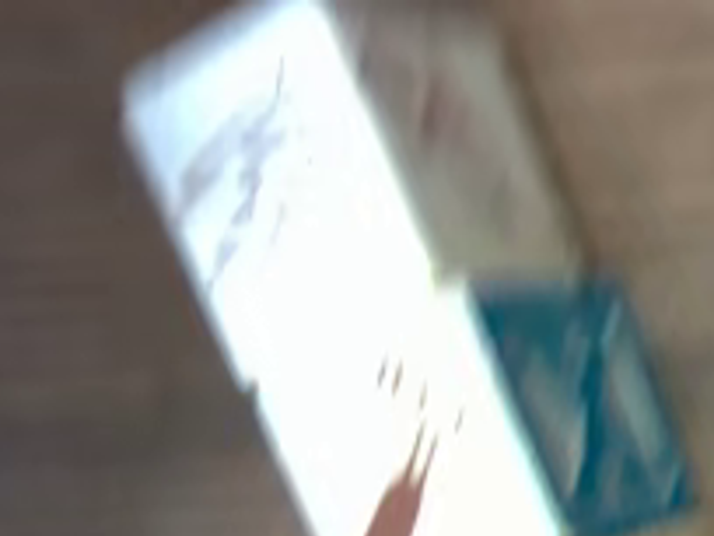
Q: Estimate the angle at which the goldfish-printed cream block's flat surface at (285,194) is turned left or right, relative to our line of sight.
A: left by 45°
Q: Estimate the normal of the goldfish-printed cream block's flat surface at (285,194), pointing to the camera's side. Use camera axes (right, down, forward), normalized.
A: x=-0.68, y=0.03, z=-0.73
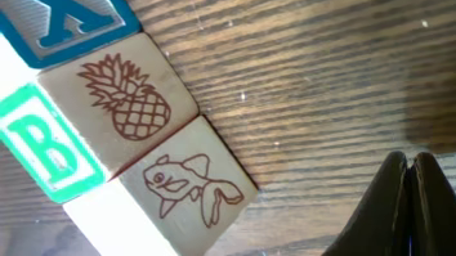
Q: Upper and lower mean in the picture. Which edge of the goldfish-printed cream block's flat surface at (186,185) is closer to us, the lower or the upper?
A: the lower edge
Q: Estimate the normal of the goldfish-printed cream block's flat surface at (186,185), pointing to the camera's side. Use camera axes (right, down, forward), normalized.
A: x=0.56, y=-0.26, z=-0.79
